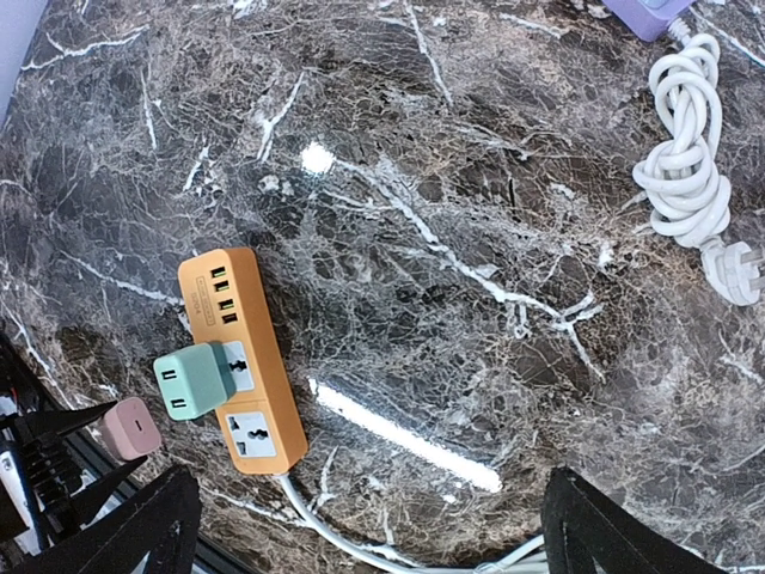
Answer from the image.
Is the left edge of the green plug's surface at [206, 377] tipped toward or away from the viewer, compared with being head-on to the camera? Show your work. Normal (right, down, forward): [0.93, -0.25, -0.27]
Result: Toward.
